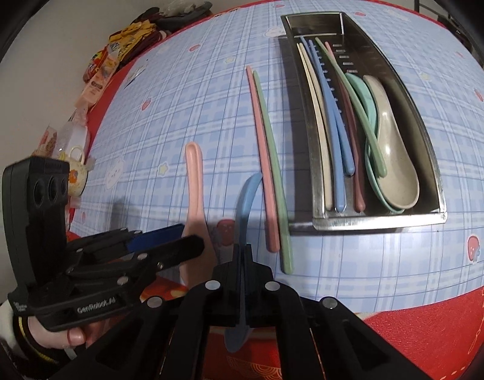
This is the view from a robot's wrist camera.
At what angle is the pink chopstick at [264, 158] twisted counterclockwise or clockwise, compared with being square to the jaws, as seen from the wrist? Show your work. Ends: upper [248, 65]; lower [274, 252]
Axis, lower to upper (right, down, forward): (-0.07, -0.94, 0.32)
Fingers: (-0.01, -0.20, 0.98)
Result: 5° counterclockwise
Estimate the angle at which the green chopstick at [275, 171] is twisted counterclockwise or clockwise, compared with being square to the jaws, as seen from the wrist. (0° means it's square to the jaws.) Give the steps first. Ends: upper [254, 70]; lower [288, 274]
Axis, lower to upper (right, down, forward): (-0.08, -0.94, 0.33)
Fingers: (-0.01, -0.20, 0.98)
Result: 6° counterclockwise
